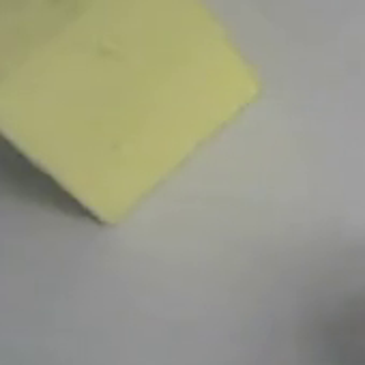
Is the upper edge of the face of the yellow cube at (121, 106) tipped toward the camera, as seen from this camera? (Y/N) Y
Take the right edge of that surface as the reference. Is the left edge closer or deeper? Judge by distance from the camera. closer
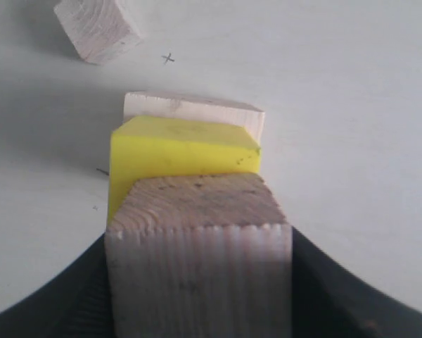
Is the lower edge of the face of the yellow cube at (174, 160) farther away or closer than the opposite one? farther away
